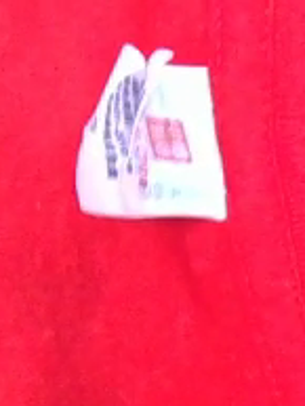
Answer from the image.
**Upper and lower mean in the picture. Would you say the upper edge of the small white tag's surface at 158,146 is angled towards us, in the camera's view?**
No.

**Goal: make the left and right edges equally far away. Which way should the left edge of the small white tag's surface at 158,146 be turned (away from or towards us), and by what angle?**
Turn it 16 deg towards us.

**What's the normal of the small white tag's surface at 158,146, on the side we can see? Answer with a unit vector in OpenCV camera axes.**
x=-0.29, y=-0.14, z=-0.95

